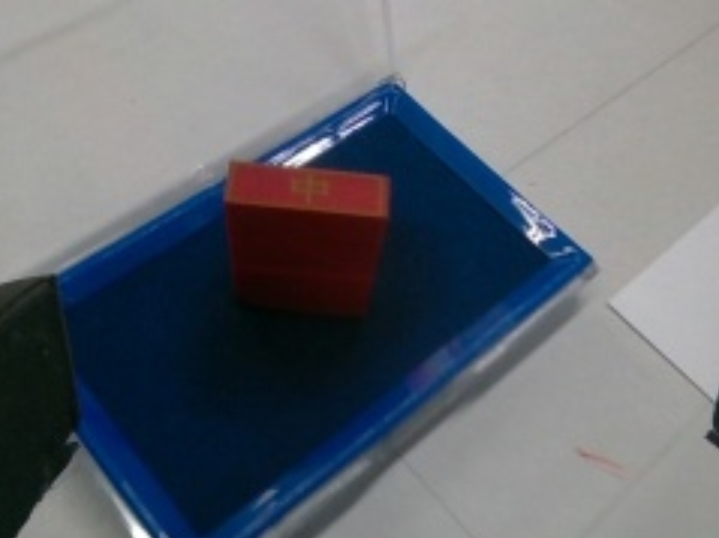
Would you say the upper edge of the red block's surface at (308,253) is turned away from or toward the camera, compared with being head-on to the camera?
Toward

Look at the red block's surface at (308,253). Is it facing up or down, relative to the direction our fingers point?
Down

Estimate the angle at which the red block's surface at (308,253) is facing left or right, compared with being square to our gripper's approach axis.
2° left

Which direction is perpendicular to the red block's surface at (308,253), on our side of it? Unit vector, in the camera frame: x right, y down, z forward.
x=-0.03, y=0.76, z=-0.65

